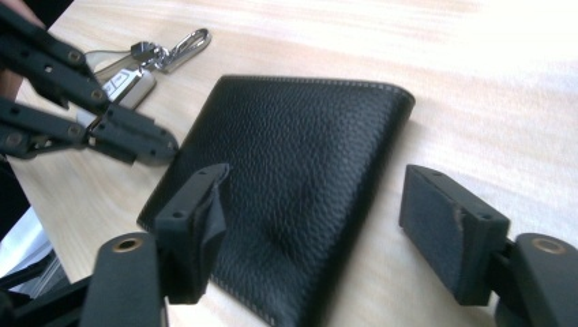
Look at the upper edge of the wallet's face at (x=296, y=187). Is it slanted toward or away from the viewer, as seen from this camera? away
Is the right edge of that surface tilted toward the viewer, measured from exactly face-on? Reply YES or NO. YES
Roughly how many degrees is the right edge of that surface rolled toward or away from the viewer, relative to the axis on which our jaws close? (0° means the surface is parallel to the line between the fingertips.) 26 degrees toward
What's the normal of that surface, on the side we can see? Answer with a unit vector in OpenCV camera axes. (-0.43, -0.38, -0.82)
